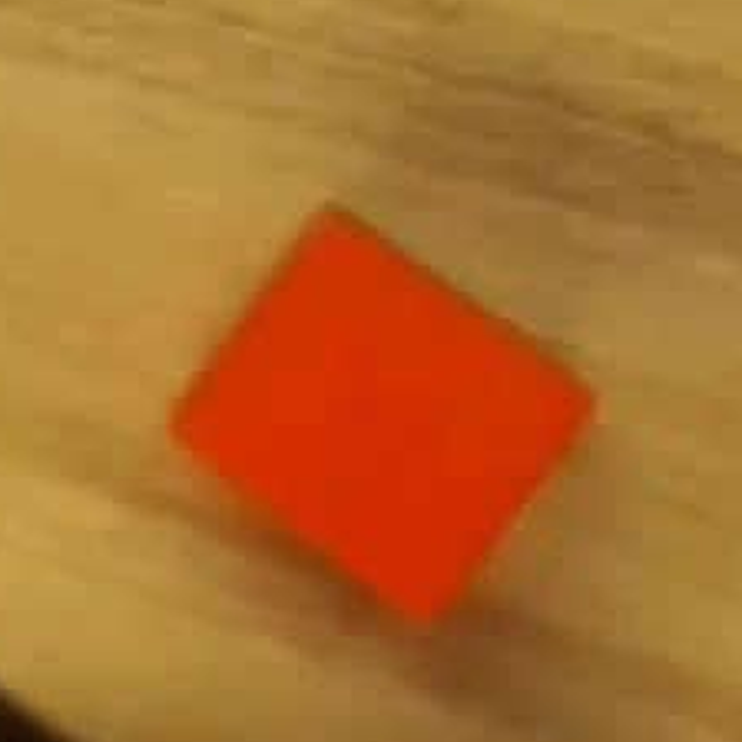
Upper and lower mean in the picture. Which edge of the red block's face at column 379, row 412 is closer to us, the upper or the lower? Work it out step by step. Normal (right, down, forward): [-0.03, 0.15, -0.99]
Result: the upper edge
